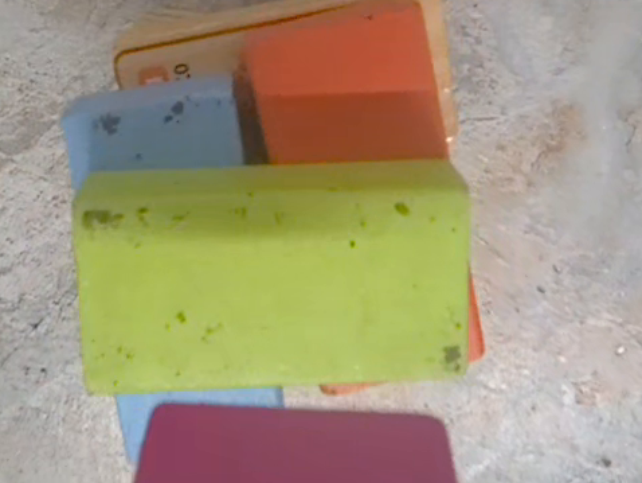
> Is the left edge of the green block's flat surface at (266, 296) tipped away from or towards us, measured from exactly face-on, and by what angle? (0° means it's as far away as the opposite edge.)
1° towards us
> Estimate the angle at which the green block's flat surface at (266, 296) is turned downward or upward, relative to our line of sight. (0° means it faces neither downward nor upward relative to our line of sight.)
24° downward
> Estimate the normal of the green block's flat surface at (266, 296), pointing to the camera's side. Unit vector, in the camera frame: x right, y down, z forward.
[0.06, 0.36, -0.93]
